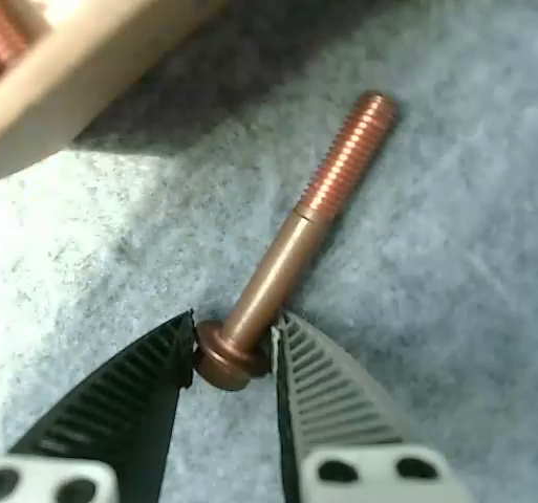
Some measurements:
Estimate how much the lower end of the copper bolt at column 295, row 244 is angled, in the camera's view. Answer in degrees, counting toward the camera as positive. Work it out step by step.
Ends: lower column 211, row 383; upper column 385, row 96
Axis, upper to lower (right, down, forward): (-0.50, 0.85, 0.16)
Result: -8
